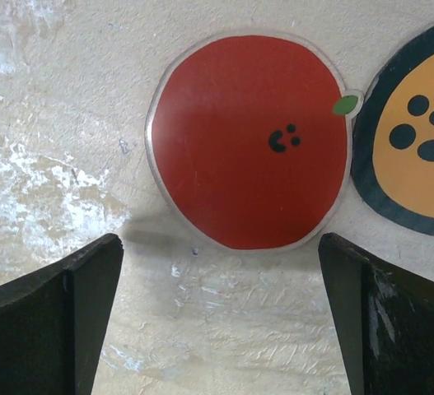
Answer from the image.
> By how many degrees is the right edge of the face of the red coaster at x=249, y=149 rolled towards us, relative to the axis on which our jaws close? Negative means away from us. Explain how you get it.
Normal (right, down, forward): (-0.09, 0.28, -0.95)
Line between the fingertips: (1.00, 0.00, -0.02)
Result: 4
